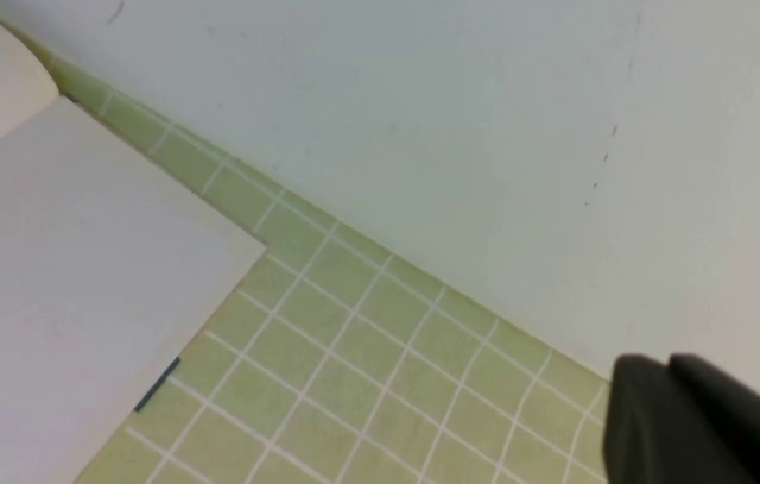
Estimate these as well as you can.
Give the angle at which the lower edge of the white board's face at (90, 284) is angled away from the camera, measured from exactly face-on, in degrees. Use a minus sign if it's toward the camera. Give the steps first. Normal (right, down, forward): x=0.39, y=-0.48, z=-0.78
Result: -26
